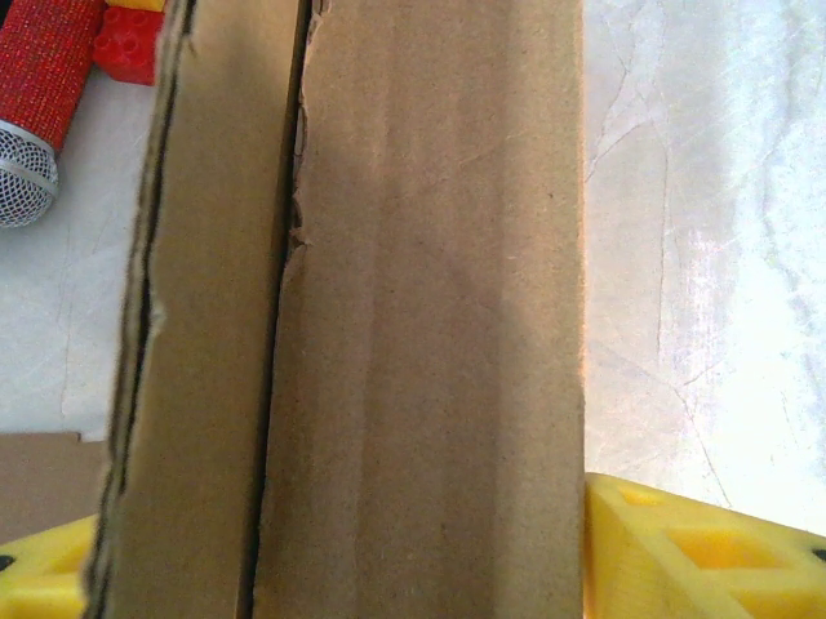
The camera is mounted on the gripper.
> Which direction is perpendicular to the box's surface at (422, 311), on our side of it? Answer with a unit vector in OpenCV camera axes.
[-0.06, -0.14, -0.99]
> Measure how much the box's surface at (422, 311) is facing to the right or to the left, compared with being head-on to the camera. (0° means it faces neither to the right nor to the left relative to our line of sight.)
left by 3°
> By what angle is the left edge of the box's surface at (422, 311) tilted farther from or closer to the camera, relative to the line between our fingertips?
farther by 4°
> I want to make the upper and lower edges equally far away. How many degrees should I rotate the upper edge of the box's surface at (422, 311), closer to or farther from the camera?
turn it closer to the camera by 8°
